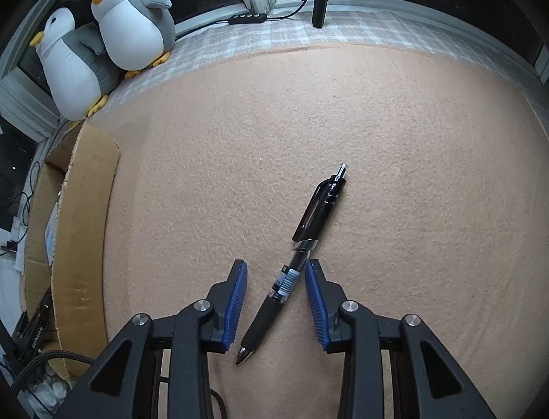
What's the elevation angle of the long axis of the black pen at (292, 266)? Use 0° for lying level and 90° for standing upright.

0 degrees

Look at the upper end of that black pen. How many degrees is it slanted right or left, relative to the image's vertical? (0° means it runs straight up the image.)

26 degrees right

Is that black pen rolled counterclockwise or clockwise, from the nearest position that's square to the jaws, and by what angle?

29 degrees clockwise

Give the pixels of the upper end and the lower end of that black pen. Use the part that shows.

(340, 162) and (238, 365)

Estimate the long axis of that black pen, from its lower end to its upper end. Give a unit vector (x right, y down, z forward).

(0.45, -0.88, 0.18)

